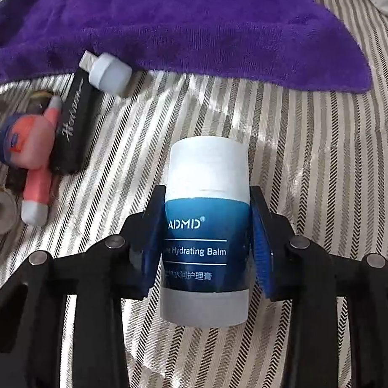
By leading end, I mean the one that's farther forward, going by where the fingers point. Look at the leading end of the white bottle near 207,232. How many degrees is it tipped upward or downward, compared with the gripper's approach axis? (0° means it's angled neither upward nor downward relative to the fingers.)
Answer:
Upward by 50 degrees.
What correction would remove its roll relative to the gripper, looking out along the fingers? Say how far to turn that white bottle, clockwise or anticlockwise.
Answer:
0 degrees.
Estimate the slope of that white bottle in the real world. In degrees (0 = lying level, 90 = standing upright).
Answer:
2 degrees.
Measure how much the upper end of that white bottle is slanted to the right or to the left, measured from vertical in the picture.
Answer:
0 degrees.
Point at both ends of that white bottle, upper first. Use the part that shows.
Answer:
207,136 and 206,327
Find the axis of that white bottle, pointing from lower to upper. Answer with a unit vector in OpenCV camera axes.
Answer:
(0.02, -0.98, 0.18)
